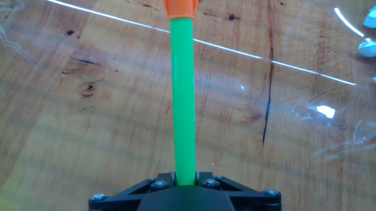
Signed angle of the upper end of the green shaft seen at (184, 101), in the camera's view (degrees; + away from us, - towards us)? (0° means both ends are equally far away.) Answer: -6
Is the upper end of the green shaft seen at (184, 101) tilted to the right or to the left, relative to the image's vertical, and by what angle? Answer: To the left by 2°.
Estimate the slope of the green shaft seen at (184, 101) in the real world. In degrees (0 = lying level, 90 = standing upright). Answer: 27°.
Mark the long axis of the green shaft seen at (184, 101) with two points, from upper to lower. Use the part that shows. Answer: (181, 18) and (187, 185)
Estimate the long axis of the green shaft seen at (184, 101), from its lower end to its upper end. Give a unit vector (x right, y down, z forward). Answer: x=-0.03, y=-0.99, z=-0.10
